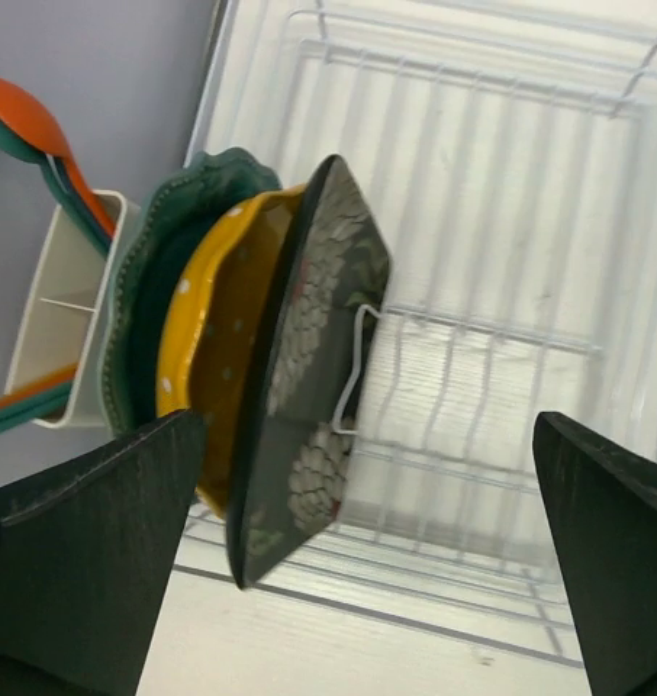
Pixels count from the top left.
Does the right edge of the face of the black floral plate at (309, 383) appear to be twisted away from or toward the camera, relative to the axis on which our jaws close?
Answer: away from the camera
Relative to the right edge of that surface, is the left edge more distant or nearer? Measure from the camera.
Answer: nearer
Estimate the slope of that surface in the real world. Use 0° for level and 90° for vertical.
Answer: 85°
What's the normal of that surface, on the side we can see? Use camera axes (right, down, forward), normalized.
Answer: [0.95, 0.19, -0.26]
